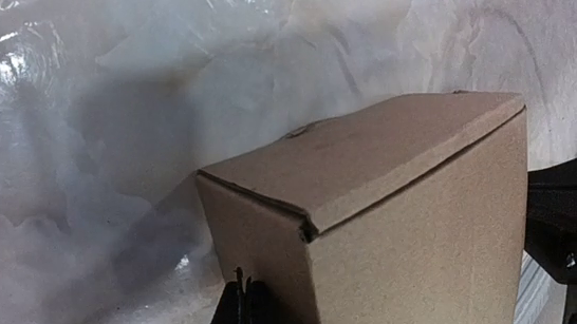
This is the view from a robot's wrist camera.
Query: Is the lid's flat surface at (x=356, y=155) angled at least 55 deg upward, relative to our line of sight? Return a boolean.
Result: True
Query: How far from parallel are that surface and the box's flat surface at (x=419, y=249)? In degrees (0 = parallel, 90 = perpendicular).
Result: 89 deg
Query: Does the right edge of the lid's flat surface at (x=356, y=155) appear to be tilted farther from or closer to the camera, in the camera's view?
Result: Closer
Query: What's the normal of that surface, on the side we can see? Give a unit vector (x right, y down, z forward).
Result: (-0.20, -0.93, -0.31)
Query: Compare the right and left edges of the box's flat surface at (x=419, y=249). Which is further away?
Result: Right
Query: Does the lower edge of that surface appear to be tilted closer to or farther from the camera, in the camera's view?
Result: Farther
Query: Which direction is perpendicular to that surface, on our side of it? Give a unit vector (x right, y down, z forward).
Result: (0.51, 0.15, -0.85)
